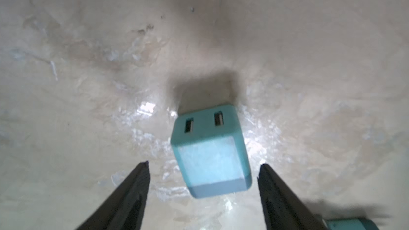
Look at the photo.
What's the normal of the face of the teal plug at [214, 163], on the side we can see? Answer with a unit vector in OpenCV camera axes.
[-0.06, 0.51, -0.86]
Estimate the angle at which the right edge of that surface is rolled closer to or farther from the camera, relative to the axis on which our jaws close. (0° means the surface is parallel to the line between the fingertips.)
3° closer to the camera
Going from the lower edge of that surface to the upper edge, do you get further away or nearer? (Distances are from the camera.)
nearer
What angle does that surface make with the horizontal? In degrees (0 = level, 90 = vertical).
7°
